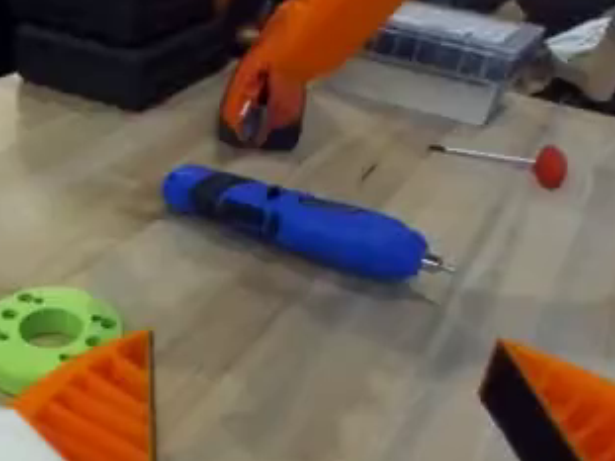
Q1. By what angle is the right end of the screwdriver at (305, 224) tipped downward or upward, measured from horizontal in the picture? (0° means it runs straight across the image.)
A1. Downward by 19°

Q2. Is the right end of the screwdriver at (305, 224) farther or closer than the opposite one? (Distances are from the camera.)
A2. Closer

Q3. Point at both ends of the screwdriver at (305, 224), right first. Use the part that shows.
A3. (452, 274) and (166, 177)

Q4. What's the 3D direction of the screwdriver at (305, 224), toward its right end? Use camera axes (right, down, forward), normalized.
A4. (0.90, 0.33, -0.27)

